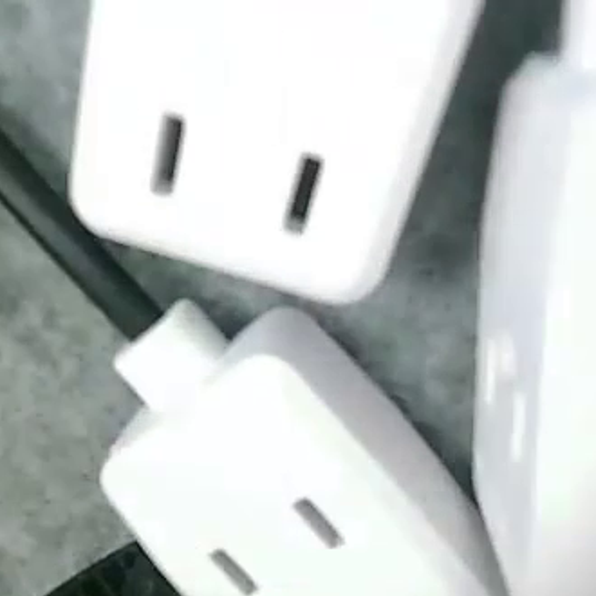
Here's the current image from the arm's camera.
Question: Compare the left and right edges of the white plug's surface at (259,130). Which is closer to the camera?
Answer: right

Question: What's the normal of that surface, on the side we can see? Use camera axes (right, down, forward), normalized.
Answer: (-0.14, 0.32, -0.94)

